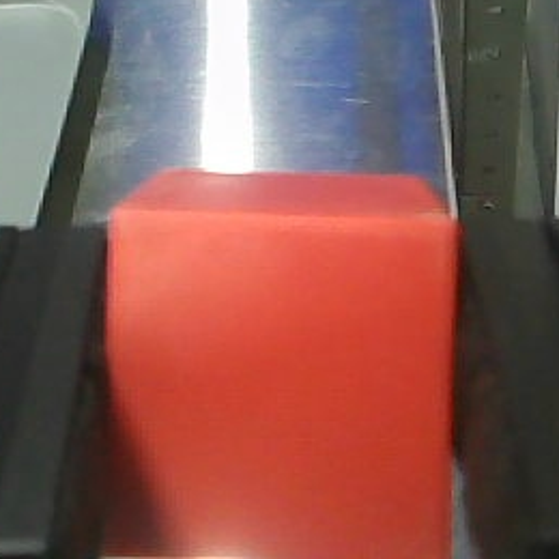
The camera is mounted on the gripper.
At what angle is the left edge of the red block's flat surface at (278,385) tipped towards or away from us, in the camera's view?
towards by 3°

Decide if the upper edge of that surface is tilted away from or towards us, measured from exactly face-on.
towards

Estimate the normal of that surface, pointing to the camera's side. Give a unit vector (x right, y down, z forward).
(0.04, 0.40, -0.92)

